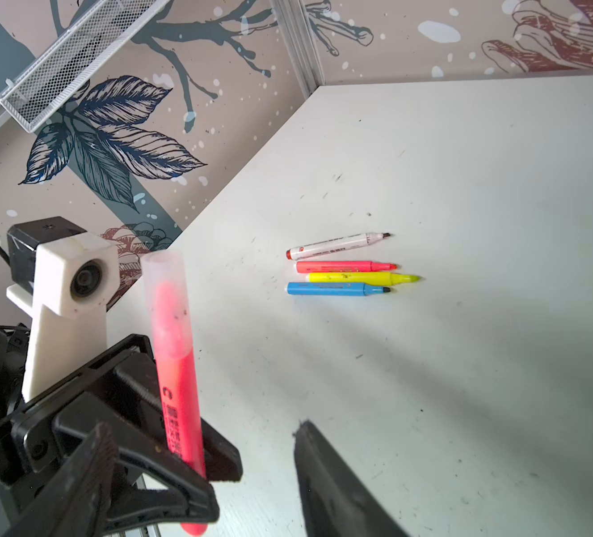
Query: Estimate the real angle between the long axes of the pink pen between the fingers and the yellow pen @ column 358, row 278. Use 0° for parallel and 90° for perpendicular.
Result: 81°
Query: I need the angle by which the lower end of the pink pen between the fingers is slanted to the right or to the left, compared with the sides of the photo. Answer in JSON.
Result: {"direction": "right", "degrees": 7}
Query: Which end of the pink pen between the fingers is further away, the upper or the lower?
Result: Lower
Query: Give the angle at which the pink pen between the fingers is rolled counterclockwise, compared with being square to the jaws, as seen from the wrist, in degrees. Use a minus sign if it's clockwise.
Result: 5
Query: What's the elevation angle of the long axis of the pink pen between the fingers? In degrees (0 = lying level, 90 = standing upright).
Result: 53°
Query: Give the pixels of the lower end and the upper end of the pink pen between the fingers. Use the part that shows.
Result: column 190, row 481 and column 161, row 250
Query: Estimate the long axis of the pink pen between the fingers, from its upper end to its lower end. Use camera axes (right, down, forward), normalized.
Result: x=-0.03, y=0.93, z=0.37
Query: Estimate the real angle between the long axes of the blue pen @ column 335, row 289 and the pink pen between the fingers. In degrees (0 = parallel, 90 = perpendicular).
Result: 79°
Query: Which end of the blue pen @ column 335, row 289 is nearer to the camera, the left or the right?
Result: Right
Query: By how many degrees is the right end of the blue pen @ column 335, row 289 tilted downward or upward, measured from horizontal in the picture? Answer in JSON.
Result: {"direction": "down", "degrees": 1}
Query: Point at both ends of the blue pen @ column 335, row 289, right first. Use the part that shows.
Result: column 390, row 289 and column 286, row 288
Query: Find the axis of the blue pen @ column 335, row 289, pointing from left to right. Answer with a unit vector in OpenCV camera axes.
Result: x=0.92, y=-0.03, z=-0.38
